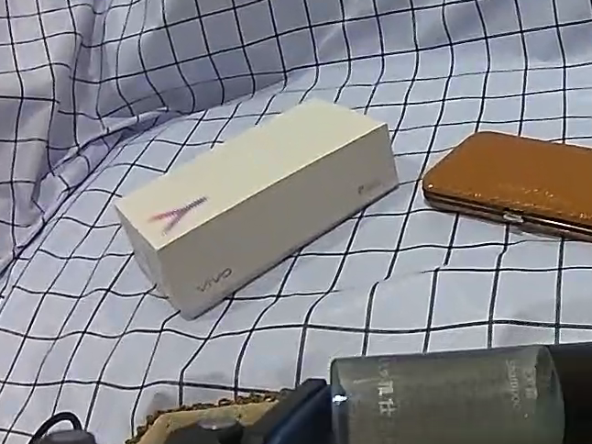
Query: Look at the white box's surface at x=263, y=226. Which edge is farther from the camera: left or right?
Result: The right edge.
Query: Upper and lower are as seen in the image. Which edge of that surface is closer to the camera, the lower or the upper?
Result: The upper edge.
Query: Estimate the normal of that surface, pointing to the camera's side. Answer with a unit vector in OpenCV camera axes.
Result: [0.50, 0.30, -0.81]
